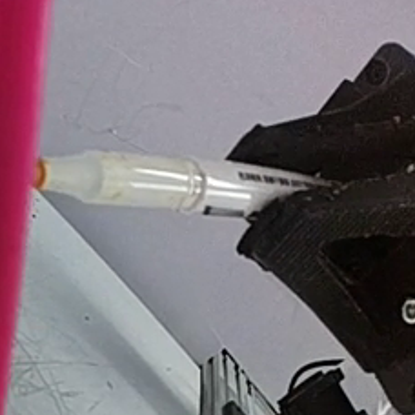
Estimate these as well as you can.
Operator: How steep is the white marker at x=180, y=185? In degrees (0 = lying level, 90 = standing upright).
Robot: 28 deg.
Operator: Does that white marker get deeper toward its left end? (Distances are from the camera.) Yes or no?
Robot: No.
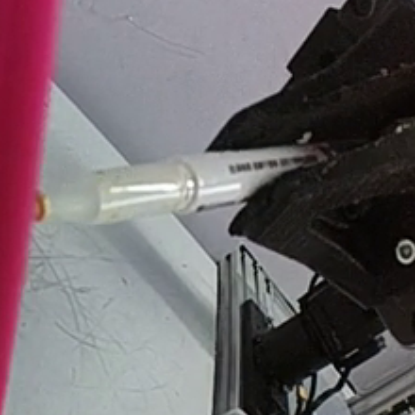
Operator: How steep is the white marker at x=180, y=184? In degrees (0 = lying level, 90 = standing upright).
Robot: 30 deg.
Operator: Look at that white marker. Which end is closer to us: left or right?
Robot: The left end.
